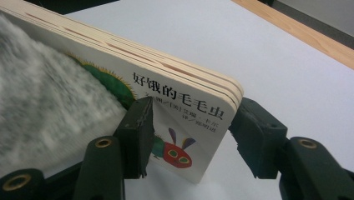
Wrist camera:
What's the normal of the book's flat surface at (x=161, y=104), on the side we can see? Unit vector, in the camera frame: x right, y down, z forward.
x=-0.44, y=0.62, z=-0.65
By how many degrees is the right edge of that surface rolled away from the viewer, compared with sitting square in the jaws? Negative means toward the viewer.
-26
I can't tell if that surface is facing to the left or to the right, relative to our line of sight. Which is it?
left
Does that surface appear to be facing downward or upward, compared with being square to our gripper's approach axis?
down
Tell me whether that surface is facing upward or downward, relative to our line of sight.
down
